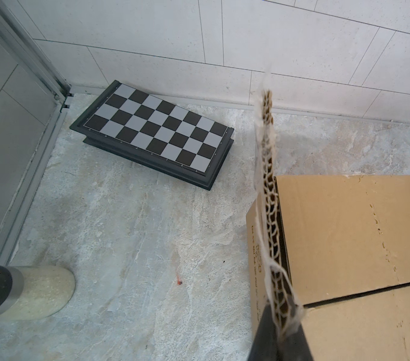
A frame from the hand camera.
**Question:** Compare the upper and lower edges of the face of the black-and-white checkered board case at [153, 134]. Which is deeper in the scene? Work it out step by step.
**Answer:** Normal (right, down, forward): x=-0.11, y=-0.45, z=-0.89
Result: upper

